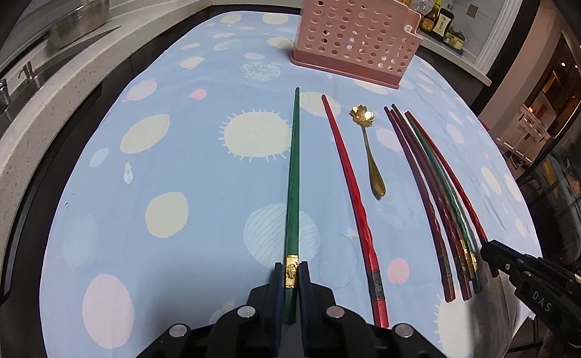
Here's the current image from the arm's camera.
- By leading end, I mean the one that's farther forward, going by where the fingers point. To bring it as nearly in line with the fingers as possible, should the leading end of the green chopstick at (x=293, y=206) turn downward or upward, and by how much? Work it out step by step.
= Ends: upper (x=296, y=87); lower (x=289, y=324)
Axis, lower to upper (right, down, forward): [0.03, -0.77, 0.64]
Fingers: [-0.01, -0.13, 0.99]
Result: turn it down by 43 deg
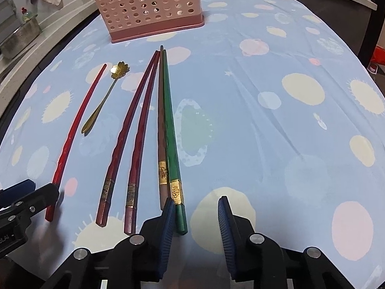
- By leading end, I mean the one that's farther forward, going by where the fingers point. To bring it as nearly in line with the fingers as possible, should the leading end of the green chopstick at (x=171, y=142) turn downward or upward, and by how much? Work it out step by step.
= Ends: upper (x=164, y=49); lower (x=182, y=234)
Axis, lower to upper (right, down, forward): [-0.14, -0.82, 0.56]
Fingers: [0.02, -0.19, 0.98]
Result: turn it down by 45 deg
